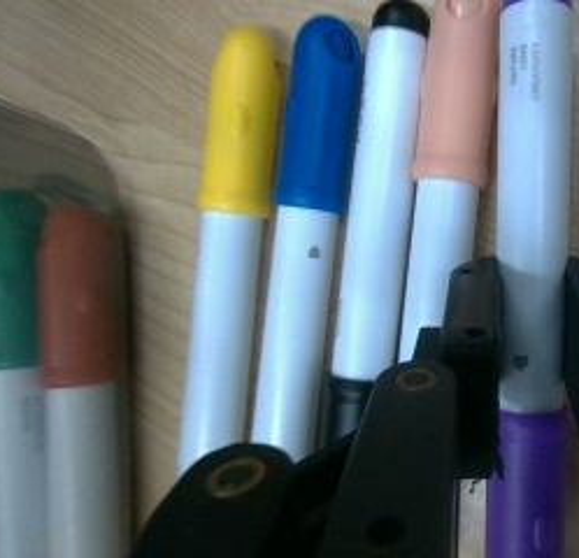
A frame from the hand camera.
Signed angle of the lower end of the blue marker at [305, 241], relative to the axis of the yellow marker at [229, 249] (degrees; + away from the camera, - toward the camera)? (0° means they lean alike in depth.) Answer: 0
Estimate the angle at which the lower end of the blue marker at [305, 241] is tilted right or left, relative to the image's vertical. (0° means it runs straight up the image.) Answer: 6 degrees left.
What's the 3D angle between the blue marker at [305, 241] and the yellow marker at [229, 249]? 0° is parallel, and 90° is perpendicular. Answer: 1 degree.
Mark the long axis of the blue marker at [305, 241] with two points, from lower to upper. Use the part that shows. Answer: [282, 459] and [330, 17]
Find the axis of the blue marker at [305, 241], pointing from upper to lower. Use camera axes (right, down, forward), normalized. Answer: [-0.10, 0.99, 0.07]
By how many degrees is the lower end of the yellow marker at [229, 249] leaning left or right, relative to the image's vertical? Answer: 6 degrees left.
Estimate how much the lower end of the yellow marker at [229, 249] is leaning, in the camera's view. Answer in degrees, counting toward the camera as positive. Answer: -3
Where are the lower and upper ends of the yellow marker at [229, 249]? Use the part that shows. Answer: [205, 469] and [254, 30]
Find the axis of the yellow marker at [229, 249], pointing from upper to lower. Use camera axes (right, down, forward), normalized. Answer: [-0.11, 0.99, 0.08]
